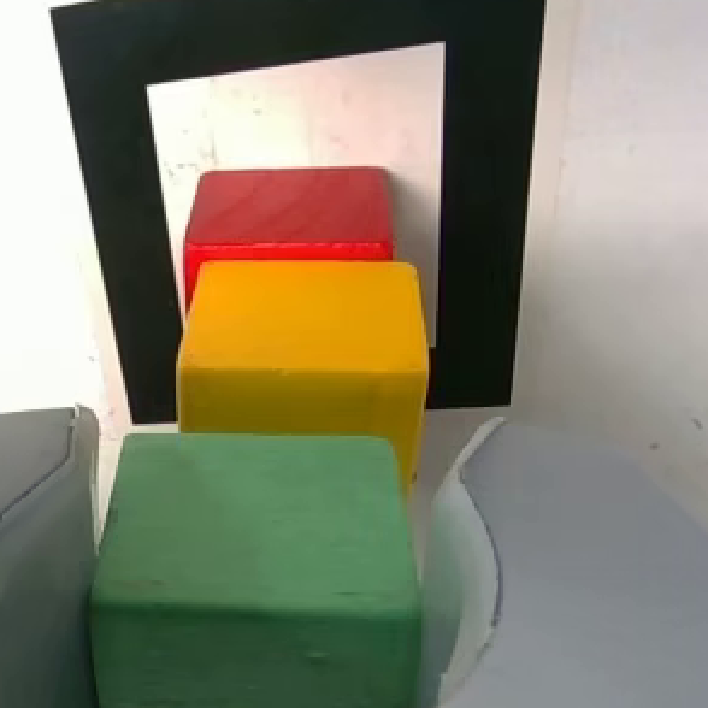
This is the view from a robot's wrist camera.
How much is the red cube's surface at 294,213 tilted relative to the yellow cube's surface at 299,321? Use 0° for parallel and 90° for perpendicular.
2°
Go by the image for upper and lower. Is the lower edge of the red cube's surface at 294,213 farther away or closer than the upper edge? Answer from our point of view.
Closer
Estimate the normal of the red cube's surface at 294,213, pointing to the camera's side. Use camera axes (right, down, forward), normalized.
x=0.04, y=-0.85, z=-0.53
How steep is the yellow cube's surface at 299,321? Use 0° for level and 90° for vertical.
87°
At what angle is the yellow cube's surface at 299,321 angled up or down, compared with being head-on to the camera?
Up by 59°
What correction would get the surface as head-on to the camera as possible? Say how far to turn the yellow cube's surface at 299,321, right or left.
Turn it left by 3°
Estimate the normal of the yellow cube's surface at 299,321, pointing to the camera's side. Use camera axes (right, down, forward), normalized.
x=0.06, y=-0.84, z=-0.54
